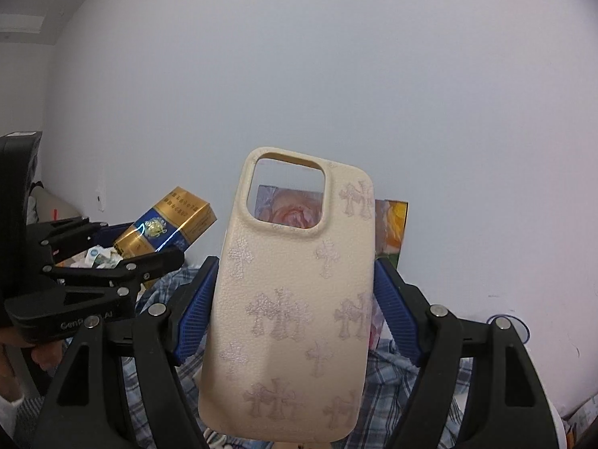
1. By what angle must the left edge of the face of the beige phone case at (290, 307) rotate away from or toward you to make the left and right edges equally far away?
Turn it away from me by 8°.
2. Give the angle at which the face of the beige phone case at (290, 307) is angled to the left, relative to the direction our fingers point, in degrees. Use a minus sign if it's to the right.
-12
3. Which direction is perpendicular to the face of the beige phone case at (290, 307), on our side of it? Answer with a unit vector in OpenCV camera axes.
x=0.17, y=-0.38, z=-0.91
